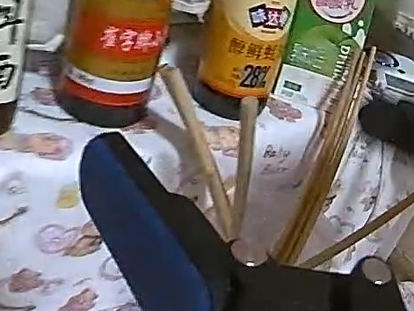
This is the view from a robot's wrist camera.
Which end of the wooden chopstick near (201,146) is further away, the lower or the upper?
lower

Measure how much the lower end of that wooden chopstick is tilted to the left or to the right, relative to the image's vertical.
21° right

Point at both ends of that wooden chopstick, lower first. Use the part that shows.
(230,231) and (166,62)

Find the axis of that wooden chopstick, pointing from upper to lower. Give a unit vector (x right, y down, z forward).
(0.37, 0.85, 0.38)

